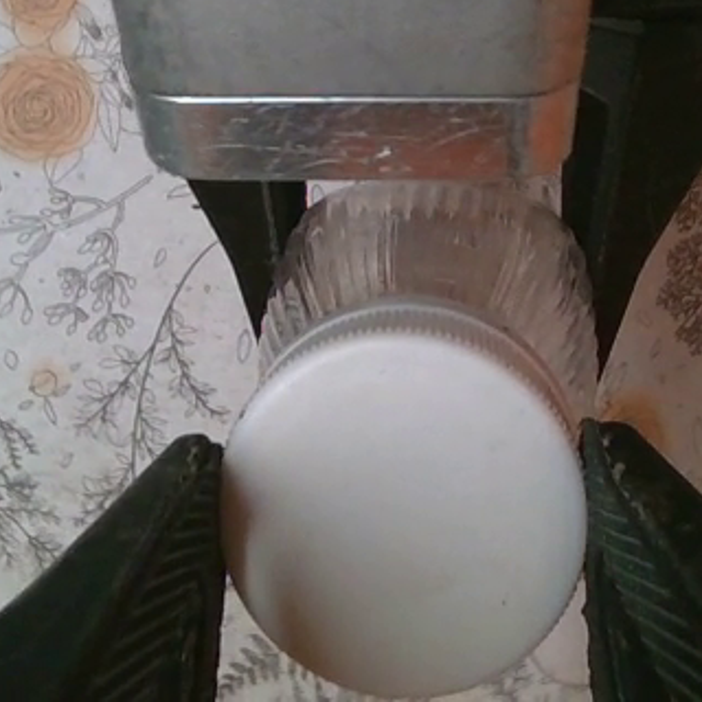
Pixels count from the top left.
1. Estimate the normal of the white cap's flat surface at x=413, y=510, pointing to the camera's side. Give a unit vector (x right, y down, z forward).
x=-0.09, y=0.32, z=-0.94
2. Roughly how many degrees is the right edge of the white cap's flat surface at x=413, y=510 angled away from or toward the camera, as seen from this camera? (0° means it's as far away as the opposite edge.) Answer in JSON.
{"direction": "toward", "degrees": 2}
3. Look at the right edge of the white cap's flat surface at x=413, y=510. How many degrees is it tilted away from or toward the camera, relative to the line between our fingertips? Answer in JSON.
{"direction": "toward", "degrees": 3}
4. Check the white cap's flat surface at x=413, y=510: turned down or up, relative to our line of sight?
down
